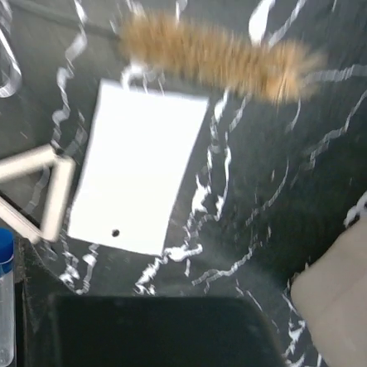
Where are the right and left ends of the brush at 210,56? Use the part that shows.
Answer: 315,88 and 120,29
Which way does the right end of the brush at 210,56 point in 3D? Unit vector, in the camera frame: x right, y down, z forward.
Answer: [0.91, 0.41, 0.11]
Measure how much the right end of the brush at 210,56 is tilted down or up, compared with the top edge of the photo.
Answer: 17 deg down
